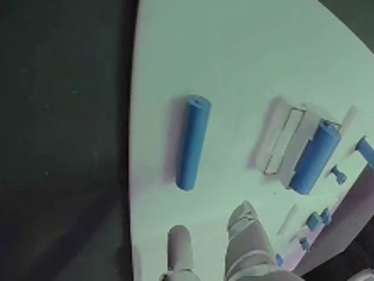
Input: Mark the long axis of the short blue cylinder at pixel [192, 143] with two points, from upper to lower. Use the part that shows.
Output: [200, 96] and [184, 190]
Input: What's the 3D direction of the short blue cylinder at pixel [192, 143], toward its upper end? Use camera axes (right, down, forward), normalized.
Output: [0.16, -0.87, -0.46]
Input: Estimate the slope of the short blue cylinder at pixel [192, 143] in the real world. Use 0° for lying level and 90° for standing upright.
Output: 0°
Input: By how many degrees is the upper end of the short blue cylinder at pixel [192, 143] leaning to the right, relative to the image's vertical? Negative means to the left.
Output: 10
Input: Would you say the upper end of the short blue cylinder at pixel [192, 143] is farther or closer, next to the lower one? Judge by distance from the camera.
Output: closer
